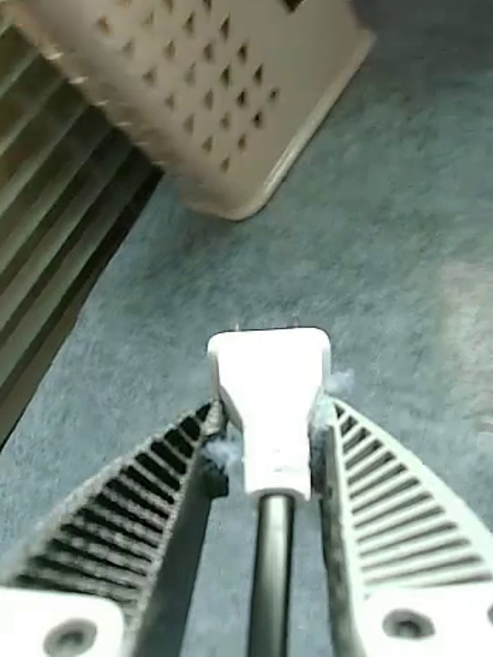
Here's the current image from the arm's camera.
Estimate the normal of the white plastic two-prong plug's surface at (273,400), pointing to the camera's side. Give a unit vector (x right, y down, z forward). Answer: [-0.11, -0.62, -0.78]
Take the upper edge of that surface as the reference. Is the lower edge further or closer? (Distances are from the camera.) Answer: Closer
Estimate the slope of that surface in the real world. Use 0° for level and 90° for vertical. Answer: 28°
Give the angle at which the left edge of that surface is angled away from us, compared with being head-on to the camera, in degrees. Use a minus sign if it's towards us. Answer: 5
